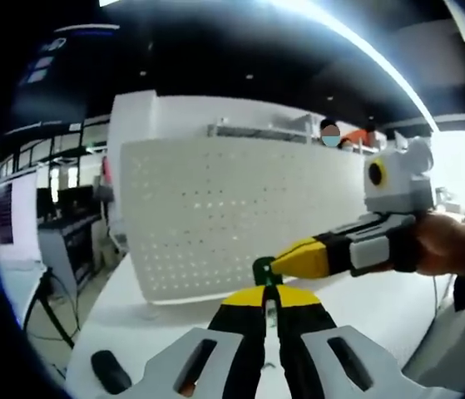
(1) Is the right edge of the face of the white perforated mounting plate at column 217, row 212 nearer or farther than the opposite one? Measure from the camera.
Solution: farther
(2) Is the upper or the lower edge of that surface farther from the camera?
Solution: the lower edge
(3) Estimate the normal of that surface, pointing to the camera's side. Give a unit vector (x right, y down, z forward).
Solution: (0.25, 0.09, -0.96)
